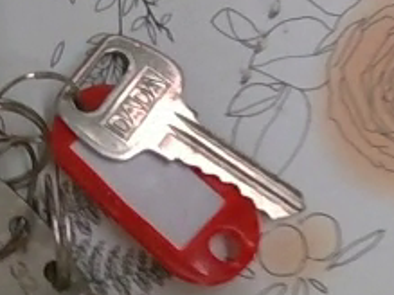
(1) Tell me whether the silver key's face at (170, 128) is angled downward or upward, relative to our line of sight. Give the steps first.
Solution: Normal (right, down, forward): x=0.01, y=-0.15, z=-0.99
Result: Upward
